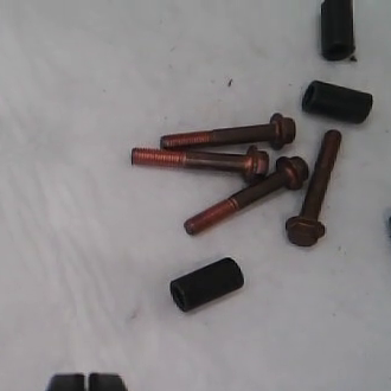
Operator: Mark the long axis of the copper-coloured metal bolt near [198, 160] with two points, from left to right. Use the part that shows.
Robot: [131, 156] and [268, 165]
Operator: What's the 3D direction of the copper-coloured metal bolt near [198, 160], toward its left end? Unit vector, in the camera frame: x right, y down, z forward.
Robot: (-0.98, -0.08, -0.16)
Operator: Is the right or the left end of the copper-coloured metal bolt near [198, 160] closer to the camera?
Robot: left
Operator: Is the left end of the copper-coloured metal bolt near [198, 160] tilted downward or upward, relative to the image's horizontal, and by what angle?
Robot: 4° up
